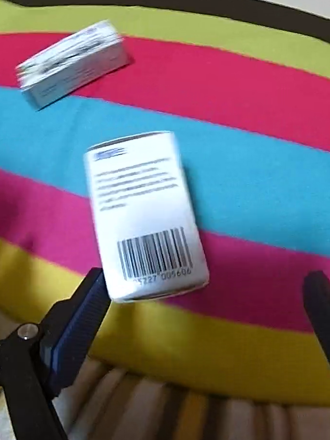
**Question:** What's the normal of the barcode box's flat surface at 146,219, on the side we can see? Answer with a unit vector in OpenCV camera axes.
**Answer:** (-0.09, -0.26, -0.96)

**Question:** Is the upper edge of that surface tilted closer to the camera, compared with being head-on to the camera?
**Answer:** Nope

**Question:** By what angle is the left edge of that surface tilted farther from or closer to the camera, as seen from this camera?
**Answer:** 9° farther

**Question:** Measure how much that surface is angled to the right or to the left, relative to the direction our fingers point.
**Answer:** 3° right

